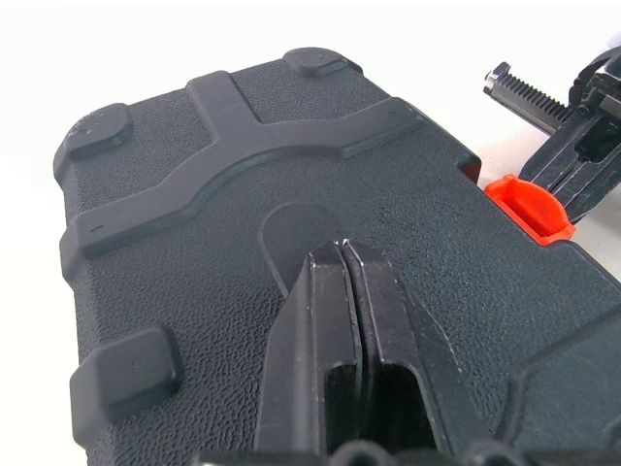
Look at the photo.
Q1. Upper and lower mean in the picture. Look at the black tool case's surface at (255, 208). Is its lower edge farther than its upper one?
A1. no

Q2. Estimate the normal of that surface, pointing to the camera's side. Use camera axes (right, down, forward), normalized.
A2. x=-0.03, y=-0.57, z=-0.82

